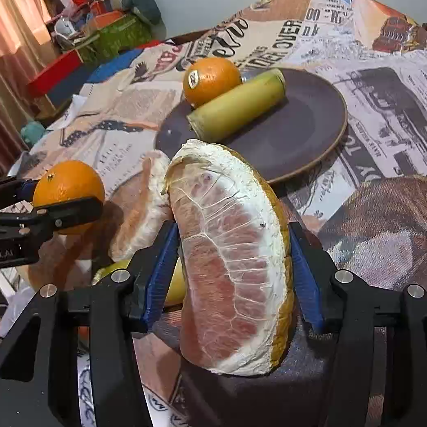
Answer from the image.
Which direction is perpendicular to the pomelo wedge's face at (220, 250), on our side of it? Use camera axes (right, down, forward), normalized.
x=-0.43, y=-0.12, z=-0.89
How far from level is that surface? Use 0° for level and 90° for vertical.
27°
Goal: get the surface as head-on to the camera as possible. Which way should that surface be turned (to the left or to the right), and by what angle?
Turn it right by 24°
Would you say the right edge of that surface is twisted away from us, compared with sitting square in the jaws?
No
